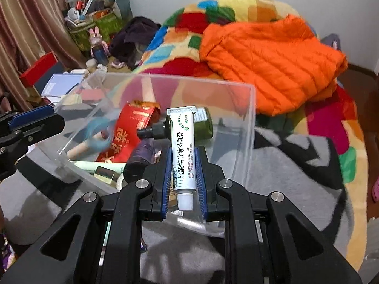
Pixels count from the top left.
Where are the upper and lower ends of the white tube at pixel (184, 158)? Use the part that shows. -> (181, 106) and (186, 210)
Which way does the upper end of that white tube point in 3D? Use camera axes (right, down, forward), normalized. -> x=-0.07, y=-0.89, z=0.46
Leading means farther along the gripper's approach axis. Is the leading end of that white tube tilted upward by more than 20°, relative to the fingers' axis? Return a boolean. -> True
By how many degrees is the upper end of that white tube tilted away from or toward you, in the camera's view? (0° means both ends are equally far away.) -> Away from me by 24°.
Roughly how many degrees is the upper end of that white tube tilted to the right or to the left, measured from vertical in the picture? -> To the left by 3°.
